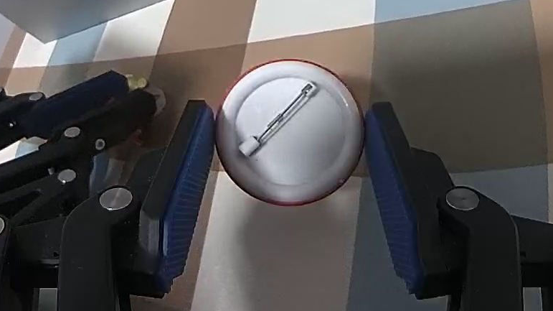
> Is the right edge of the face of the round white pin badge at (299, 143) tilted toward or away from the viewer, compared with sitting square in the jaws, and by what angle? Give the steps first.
Normal (right, down, forward): (-0.08, -0.01, -1.00)
Line between the fingertips: (1.00, 0.01, -0.03)
Result: 3 degrees toward
